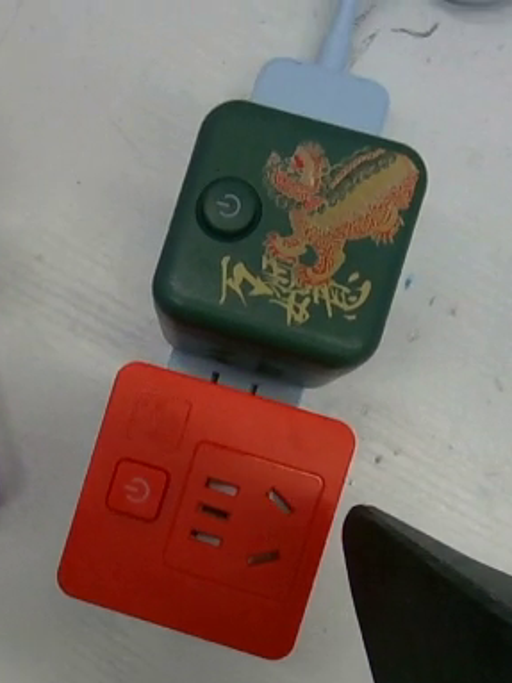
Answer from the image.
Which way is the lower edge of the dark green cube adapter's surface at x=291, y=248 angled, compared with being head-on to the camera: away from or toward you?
toward me
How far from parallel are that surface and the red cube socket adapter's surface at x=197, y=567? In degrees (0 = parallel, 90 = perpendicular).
1°
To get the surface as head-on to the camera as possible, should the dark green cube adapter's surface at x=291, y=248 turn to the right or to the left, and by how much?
turn it 8° to the left
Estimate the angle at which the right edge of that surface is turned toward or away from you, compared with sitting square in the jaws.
4° toward me
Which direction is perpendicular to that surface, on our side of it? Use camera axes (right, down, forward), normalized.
x=0.08, y=-0.15, z=-0.99
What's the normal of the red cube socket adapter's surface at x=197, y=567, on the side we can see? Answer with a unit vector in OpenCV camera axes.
x=0.10, y=-0.15, z=-0.98
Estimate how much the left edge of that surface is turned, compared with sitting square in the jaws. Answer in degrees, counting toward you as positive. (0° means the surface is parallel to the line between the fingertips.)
-2
